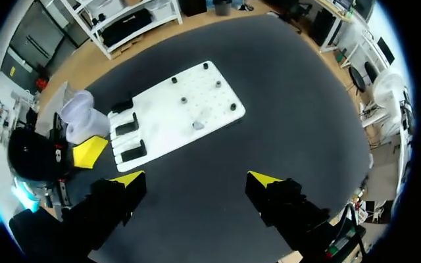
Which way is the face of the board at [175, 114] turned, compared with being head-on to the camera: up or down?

up

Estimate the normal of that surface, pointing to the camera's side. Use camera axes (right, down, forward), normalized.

(-0.06, -0.26, -0.96)

